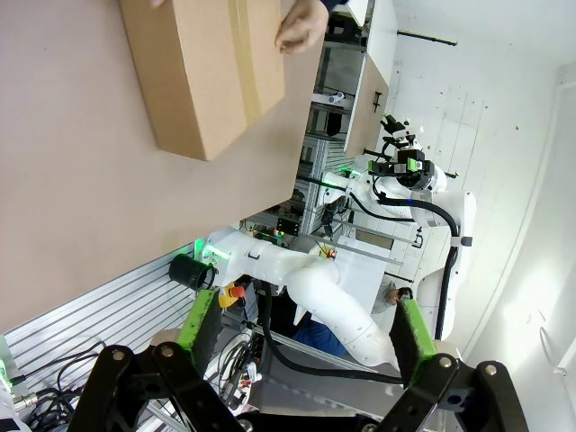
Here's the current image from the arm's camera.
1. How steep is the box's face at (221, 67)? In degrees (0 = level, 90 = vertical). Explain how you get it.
Normal (right, down, forward): [0.90, 0.29, -0.34]
Up: [0.90, 0.28, -0.34]
Result: 0°
